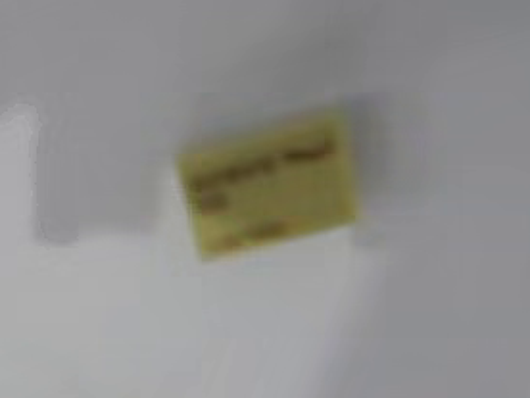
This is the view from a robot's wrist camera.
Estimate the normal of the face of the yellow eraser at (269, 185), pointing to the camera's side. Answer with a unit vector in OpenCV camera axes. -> (0.10, 0.07, -0.99)
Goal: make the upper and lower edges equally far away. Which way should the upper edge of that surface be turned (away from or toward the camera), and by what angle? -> Turn it 3° away from the camera.
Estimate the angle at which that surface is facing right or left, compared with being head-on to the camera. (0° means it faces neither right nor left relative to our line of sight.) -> 6° right.
